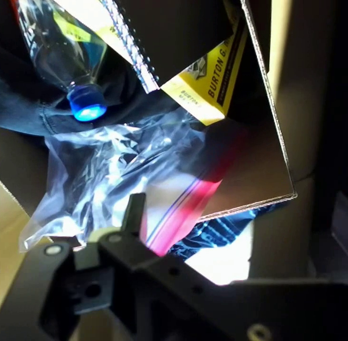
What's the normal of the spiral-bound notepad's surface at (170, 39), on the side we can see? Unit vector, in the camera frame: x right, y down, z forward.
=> x=0.64, y=-0.01, z=-0.77
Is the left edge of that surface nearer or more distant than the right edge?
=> nearer
